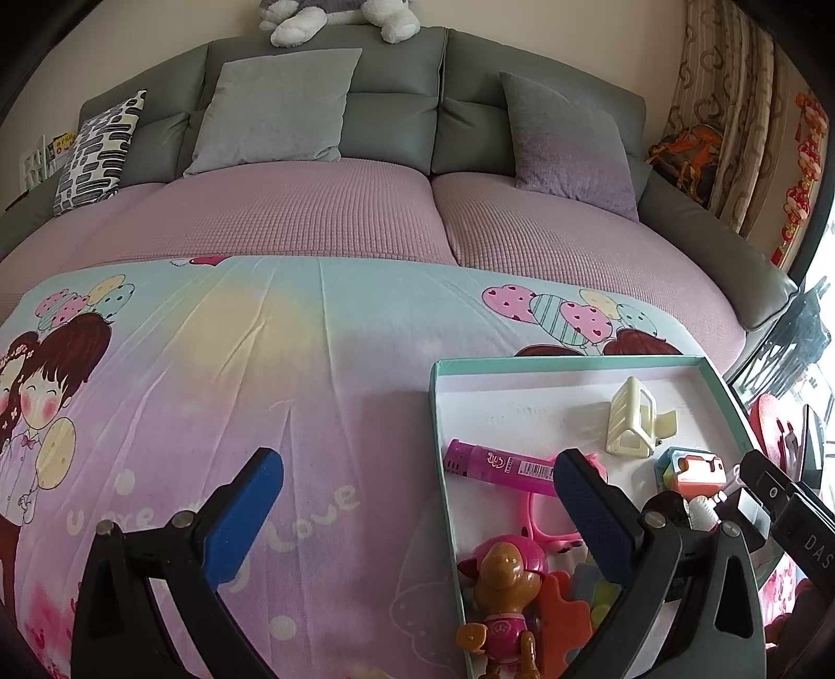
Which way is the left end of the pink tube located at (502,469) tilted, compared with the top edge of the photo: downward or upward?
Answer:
Up
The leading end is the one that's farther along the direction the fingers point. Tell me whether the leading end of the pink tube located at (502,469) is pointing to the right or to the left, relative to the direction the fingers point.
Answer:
Left
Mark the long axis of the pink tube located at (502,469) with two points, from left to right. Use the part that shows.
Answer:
(445,454) and (560,481)
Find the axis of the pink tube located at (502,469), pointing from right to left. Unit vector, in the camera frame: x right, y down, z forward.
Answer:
x=-0.89, y=-0.13, z=0.43
